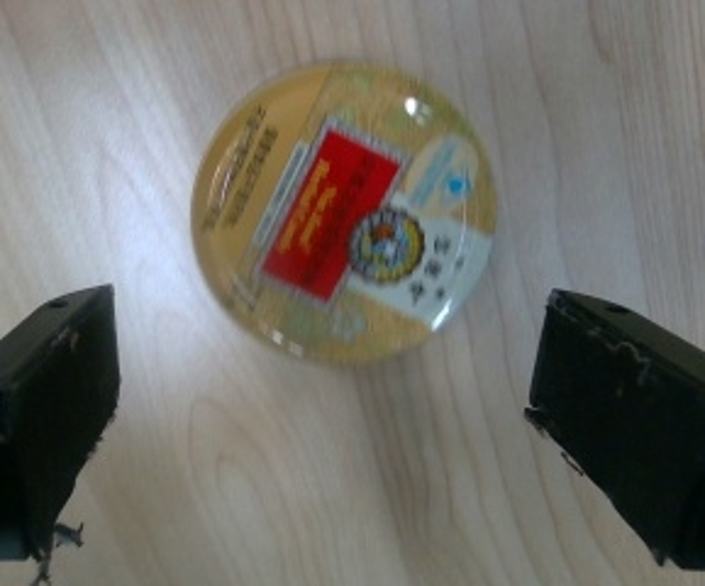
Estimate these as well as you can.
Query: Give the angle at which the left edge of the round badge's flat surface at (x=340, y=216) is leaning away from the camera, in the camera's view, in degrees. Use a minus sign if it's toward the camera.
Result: -5
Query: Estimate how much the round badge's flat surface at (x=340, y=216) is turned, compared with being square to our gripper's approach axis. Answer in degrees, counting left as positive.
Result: 2
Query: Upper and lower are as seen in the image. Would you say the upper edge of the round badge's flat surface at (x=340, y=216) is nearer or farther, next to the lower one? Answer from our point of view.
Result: Nearer
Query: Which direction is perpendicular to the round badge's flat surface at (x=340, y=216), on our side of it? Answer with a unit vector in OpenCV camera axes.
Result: [0.10, 0.28, -0.95]
